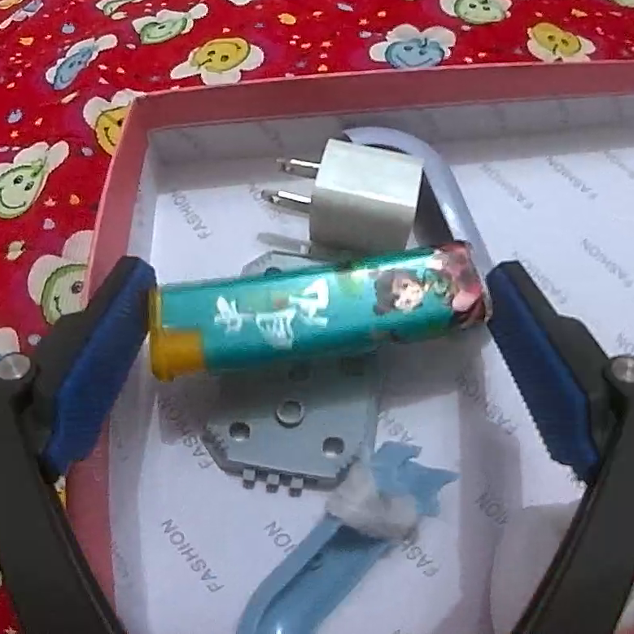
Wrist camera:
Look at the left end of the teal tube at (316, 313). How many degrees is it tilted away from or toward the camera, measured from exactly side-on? Toward the camera by 5 degrees
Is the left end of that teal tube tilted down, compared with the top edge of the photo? Yes
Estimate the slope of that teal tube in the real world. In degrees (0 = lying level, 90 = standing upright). 1 degree
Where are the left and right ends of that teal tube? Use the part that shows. (147, 338) and (483, 275)
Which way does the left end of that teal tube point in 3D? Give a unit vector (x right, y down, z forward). (-0.98, 0.19, -0.08)
